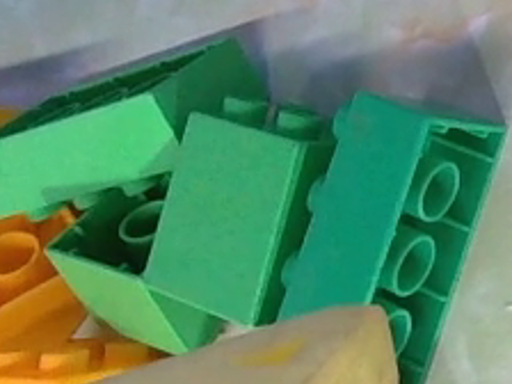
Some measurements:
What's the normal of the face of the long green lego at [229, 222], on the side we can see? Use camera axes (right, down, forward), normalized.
(-0.68, -0.02, -0.73)
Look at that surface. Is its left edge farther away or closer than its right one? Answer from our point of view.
Farther away
